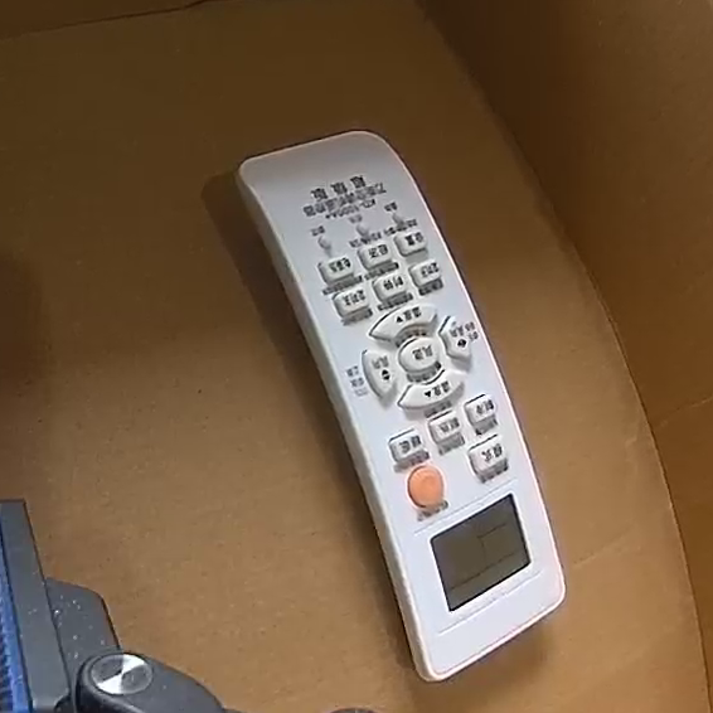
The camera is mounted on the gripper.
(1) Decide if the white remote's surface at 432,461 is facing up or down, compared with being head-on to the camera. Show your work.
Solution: Normal (right, down, forward): x=0.42, y=-0.25, z=-0.87
Result: up
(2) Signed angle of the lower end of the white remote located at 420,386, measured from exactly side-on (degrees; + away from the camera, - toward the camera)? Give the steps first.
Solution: Ends: lower 504,654; upper 300,131
Axis, upper to lower (right, down, forward): x=0.40, y=0.91, z=-0.06
Result: 0
